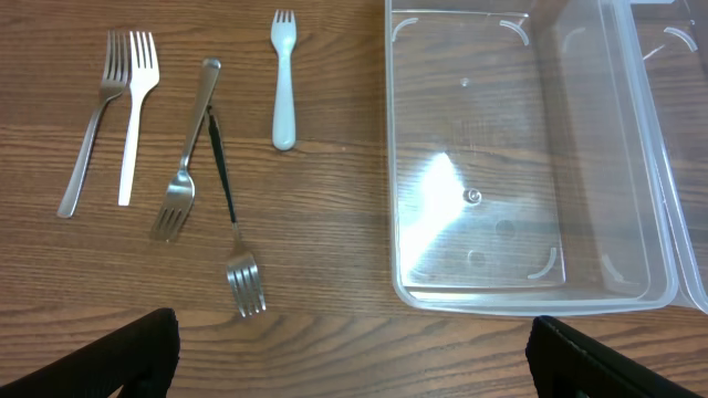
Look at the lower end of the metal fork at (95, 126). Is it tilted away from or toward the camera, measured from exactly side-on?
Toward the camera.
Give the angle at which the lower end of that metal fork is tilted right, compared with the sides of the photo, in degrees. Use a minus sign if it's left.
-20
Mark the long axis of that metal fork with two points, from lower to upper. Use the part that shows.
(62, 217) and (127, 36)
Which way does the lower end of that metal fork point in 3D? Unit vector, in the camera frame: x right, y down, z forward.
[-0.16, 0.96, -0.24]
